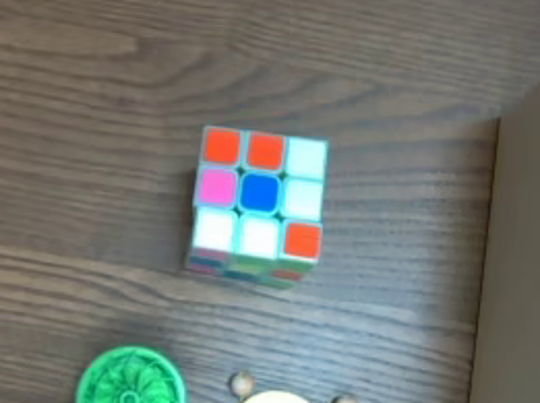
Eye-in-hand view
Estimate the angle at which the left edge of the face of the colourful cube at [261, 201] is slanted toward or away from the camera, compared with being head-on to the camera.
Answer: 7 deg toward
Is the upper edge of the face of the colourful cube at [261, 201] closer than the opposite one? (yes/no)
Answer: no
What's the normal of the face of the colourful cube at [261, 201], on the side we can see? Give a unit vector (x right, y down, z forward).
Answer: (0.14, -0.29, -0.95)
